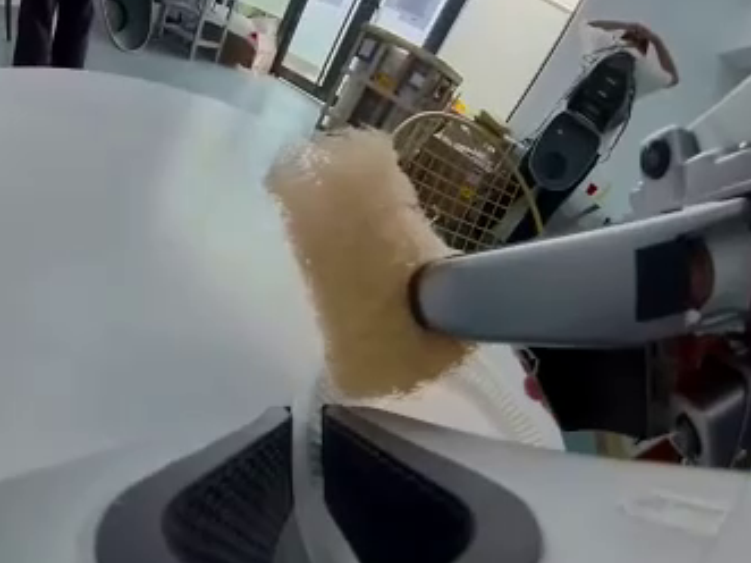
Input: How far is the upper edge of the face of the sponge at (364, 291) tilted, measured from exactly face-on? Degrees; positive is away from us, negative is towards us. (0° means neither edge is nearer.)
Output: -6
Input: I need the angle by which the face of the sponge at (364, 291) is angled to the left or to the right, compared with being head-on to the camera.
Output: 3° left
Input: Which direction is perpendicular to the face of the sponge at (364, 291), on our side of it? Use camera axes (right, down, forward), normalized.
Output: x=-0.01, y=0.07, z=-1.00
